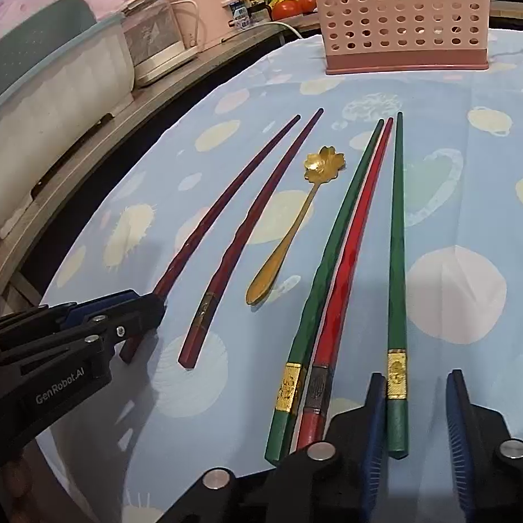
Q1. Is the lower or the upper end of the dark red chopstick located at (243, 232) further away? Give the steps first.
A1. Ends: upper (322, 108); lower (184, 367)
Axis, lower to upper (right, down, forward): (0.35, -0.77, 0.54)
Result: upper

